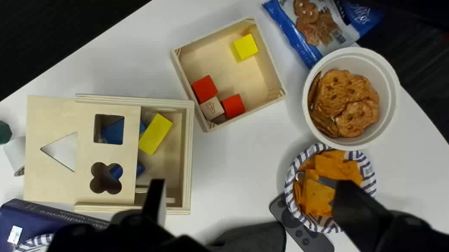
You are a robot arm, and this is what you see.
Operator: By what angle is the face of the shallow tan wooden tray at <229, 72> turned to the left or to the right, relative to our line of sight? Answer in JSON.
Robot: {"direction": "right", "degrees": 12}
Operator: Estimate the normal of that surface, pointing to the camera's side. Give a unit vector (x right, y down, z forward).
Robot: [0.20, -0.03, -0.98]
